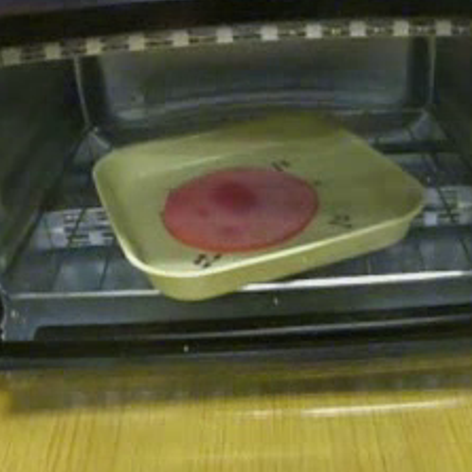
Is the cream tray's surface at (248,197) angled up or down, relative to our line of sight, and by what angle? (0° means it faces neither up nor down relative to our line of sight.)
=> 57° up
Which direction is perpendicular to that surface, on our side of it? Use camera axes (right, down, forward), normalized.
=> [-0.10, -0.80, -0.59]
